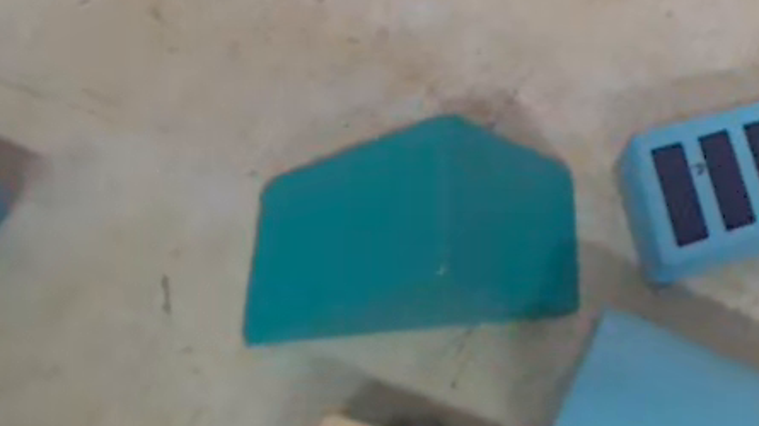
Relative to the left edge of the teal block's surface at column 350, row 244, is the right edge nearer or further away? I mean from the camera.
Nearer
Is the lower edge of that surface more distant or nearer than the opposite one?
Nearer
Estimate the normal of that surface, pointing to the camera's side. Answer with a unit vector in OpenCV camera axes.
x=-0.65, y=-0.26, z=-0.71
